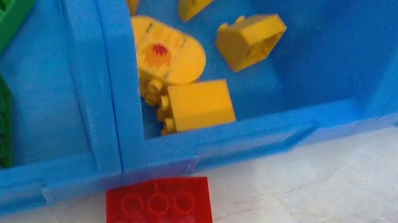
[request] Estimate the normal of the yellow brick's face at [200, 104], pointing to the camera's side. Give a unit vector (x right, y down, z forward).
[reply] [0.23, -0.45, -0.86]
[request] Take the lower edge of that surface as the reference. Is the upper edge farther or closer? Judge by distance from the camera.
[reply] farther
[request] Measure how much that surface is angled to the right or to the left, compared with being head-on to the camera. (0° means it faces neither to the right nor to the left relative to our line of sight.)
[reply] 16° right
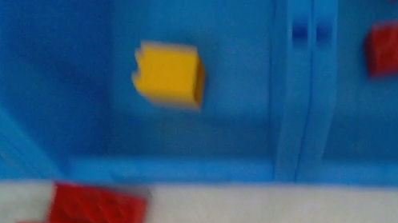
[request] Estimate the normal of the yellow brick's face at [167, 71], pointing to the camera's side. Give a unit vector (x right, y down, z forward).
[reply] [-0.18, -0.24, -0.95]
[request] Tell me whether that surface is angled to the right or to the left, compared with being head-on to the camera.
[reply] left
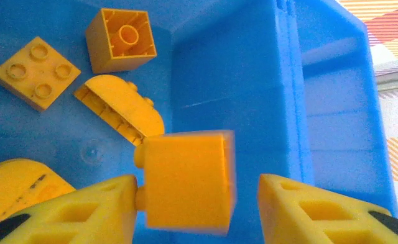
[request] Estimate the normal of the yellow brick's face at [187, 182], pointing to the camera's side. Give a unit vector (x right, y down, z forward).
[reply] [-0.12, 0.01, -0.99]
